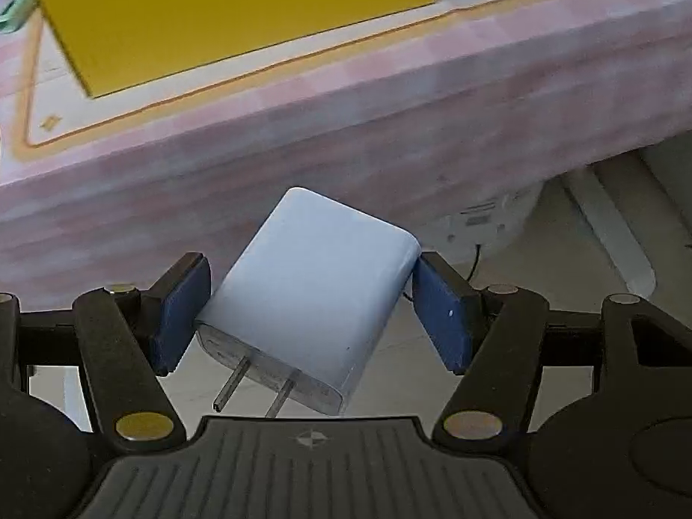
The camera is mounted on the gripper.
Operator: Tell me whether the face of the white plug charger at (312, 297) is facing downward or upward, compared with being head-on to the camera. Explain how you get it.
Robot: Normal (right, down, forward): x=0.02, y=-0.52, z=-0.85
Result: Up
